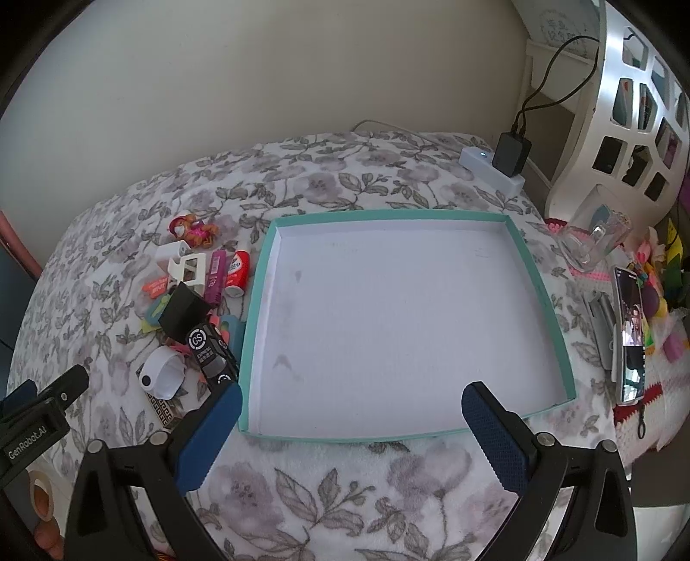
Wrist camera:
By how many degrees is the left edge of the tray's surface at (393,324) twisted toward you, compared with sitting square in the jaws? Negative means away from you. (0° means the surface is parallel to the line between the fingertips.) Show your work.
Normal (right, down, forward): (-0.08, -0.58, -0.81)
Line between the fingertips: (1.00, 0.00, -0.02)
Result: -4

